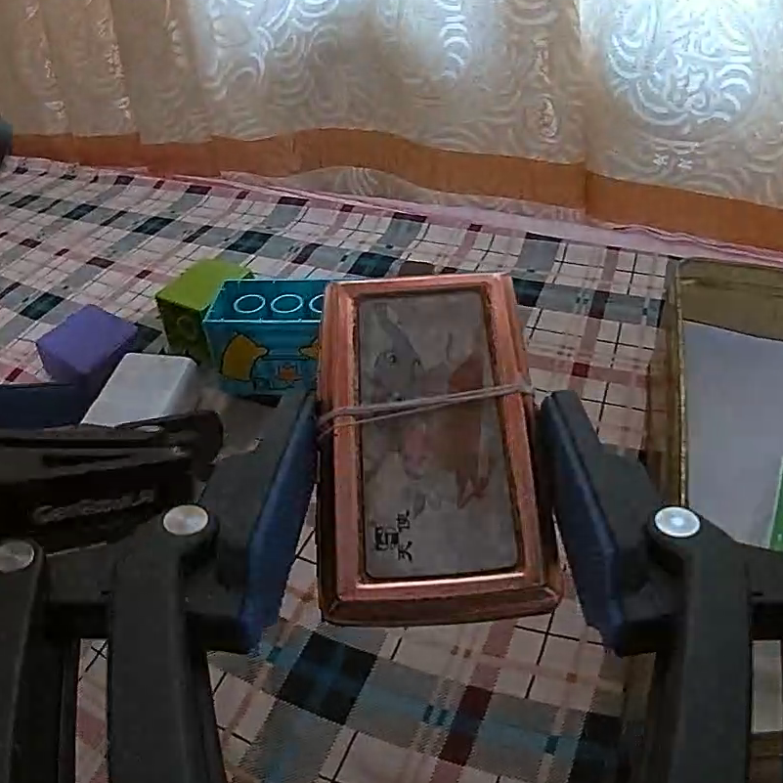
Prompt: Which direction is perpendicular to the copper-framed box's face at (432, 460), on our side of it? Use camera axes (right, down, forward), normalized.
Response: x=-0.08, y=-0.45, z=-0.89

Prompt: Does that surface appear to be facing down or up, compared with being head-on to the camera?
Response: up

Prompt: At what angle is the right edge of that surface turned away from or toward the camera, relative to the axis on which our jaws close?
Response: 2° toward

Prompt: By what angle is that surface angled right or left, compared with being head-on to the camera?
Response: 1° left

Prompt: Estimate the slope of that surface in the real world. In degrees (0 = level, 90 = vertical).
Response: 19°

